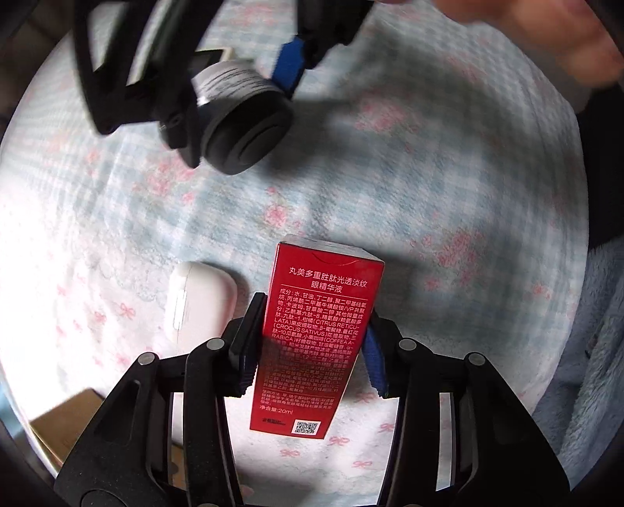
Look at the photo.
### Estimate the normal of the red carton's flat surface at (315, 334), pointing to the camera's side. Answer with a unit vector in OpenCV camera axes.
[0.06, 0.17, -0.98]

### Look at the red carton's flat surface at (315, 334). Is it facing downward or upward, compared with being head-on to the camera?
downward

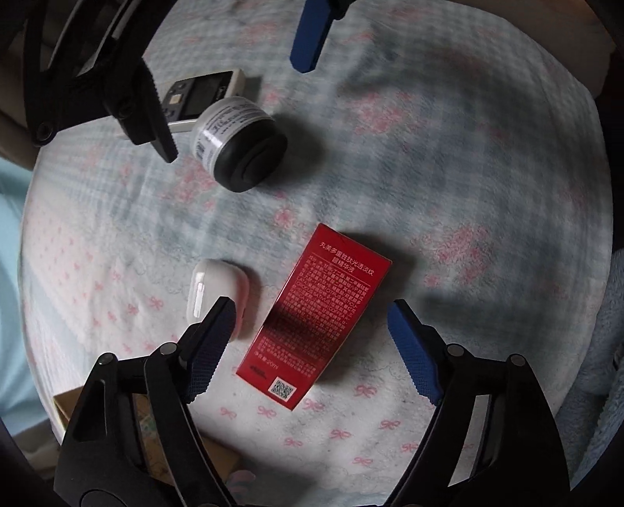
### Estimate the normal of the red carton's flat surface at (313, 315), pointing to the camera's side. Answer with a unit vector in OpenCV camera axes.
[-0.15, -0.01, -0.99]

